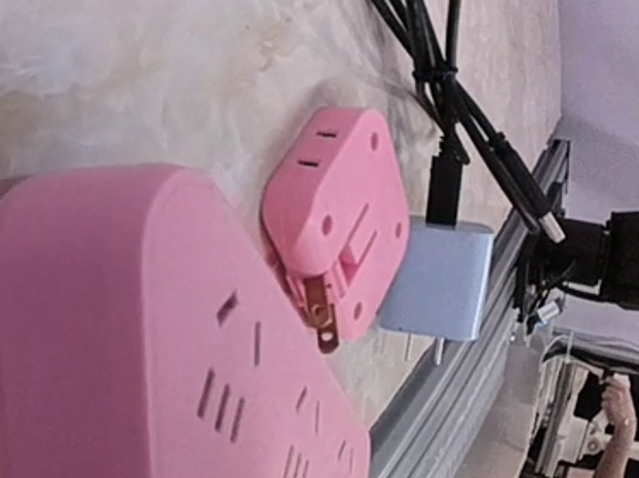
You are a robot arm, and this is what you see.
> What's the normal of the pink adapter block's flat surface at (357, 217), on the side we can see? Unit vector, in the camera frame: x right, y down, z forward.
[0.86, 0.16, -0.49]
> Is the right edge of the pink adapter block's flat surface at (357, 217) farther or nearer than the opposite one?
Farther
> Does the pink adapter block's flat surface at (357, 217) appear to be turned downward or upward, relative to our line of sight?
Downward
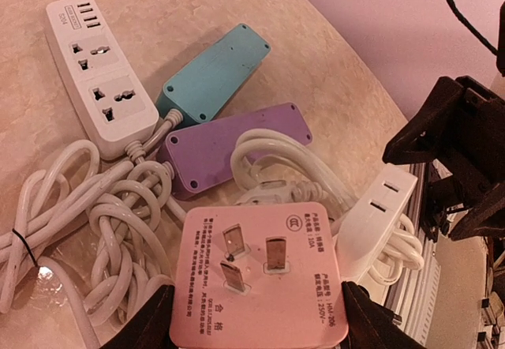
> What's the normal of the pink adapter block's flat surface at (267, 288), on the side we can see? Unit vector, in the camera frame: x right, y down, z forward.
[-0.06, -0.69, -0.72]
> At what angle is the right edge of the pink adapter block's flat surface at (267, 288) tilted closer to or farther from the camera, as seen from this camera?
Closer to the camera by 1 deg
